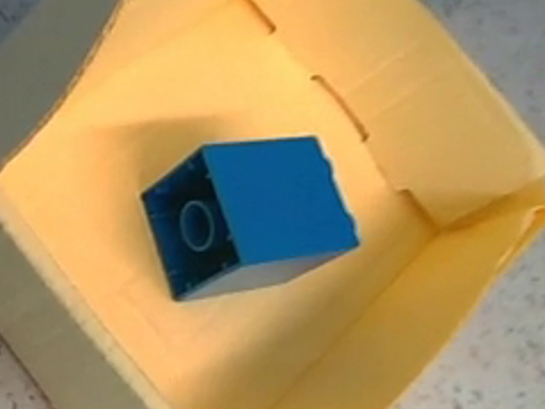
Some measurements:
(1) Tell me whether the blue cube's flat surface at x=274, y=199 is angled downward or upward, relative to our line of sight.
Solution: up
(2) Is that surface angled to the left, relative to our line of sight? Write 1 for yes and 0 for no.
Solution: 0
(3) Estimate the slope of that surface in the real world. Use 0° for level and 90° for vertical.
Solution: 2 degrees
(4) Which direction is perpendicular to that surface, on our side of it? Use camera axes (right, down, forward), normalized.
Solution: [0.59, -0.33, -0.74]
